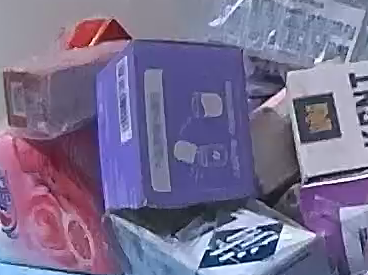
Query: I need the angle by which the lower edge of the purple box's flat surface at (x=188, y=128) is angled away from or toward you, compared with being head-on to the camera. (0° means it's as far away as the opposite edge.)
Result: 17 degrees toward
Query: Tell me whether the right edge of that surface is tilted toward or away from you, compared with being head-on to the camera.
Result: Away
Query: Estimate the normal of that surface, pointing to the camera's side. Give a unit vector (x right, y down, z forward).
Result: x=0.35, y=-0.26, z=-0.90
